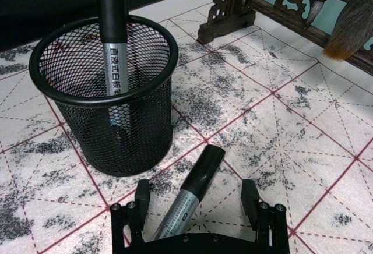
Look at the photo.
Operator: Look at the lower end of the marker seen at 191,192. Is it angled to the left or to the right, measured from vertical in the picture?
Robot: Left.
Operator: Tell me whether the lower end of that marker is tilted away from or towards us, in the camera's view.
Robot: Towards.
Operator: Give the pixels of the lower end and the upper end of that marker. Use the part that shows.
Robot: 162,244 and 218,146
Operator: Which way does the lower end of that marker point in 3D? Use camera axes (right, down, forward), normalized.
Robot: [-0.50, 0.74, -0.45]
